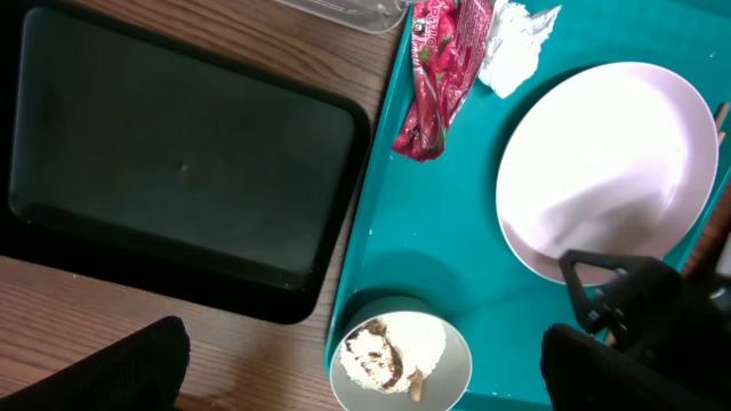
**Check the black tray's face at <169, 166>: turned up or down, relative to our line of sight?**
down

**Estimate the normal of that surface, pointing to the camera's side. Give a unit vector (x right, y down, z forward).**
(0.06, 0.29, -0.95)

